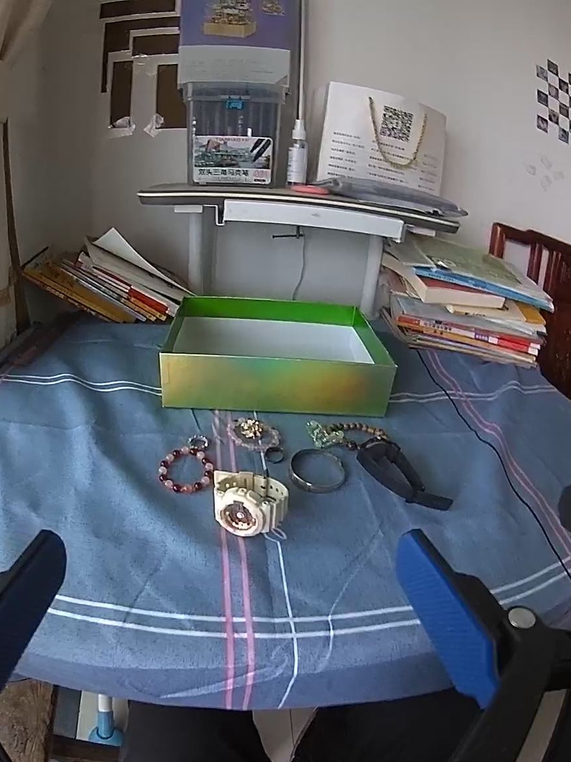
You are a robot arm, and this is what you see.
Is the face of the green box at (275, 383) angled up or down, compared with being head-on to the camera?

down

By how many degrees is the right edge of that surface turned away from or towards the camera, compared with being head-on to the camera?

away from the camera by 4 degrees

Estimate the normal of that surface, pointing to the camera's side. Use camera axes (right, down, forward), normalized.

(0.08, 0.52, -0.85)

